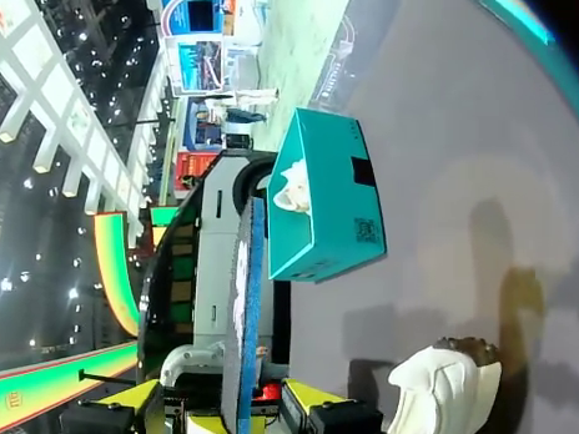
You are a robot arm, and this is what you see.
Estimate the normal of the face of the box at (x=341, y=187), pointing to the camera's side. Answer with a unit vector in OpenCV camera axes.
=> x=0.27, y=-0.37, z=-0.89
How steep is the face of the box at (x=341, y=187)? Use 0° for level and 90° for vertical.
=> 89°.
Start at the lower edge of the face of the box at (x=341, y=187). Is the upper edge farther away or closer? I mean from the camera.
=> Farther away.
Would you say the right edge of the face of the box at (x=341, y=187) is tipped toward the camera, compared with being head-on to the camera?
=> No.
